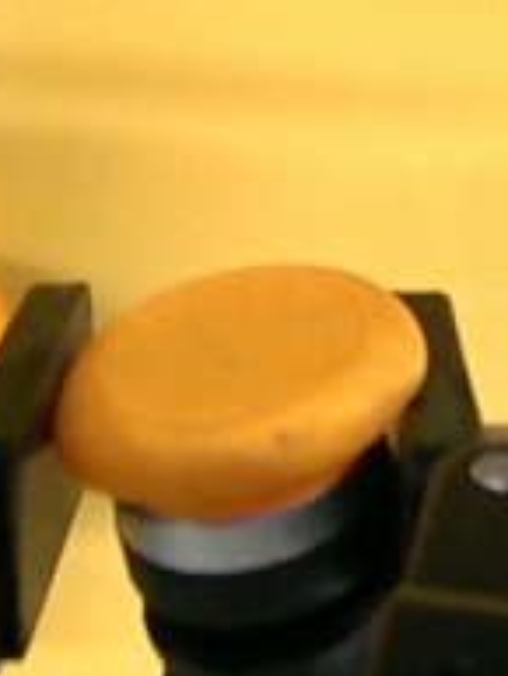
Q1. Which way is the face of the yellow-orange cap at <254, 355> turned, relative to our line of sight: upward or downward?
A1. upward

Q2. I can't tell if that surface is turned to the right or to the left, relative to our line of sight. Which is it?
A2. to the left

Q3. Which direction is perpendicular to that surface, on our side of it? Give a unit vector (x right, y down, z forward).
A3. x=-0.15, y=-0.81, z=-0.56

